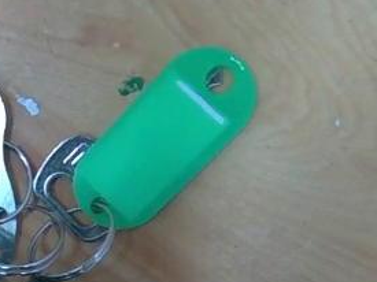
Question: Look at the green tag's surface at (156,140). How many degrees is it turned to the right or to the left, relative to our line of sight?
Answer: Right by 3°.

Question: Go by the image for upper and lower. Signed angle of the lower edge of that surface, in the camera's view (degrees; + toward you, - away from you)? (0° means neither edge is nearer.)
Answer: 0

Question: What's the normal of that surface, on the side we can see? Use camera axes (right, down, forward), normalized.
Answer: x=0.09, y=0.00, z=-1.00

